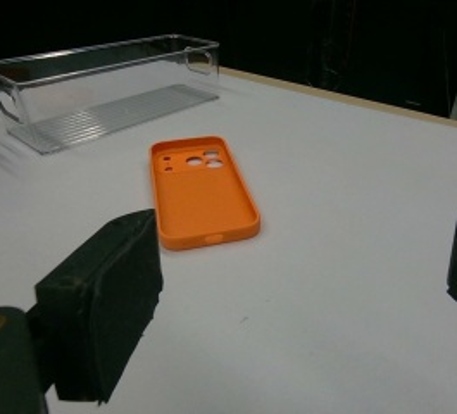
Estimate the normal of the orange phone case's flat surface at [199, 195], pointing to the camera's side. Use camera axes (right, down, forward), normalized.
x=-0.04, y=-0.82, z=-0.57
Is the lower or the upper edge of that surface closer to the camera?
the lower edge
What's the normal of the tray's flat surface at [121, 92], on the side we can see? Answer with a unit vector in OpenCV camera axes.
x=0.70, y=0.40, z=-0.58
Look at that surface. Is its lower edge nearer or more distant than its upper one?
more distant
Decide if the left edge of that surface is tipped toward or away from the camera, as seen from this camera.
toward the camera
